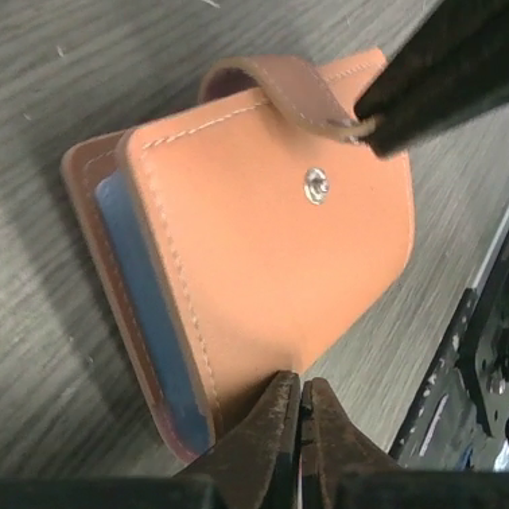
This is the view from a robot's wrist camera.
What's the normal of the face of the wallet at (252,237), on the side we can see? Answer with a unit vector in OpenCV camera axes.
x=0.78, y=0.01, z=-0.63
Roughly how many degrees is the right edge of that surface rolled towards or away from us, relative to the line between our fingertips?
Away by 56°.
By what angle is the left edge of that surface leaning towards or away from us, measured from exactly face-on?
Towards by 51°.
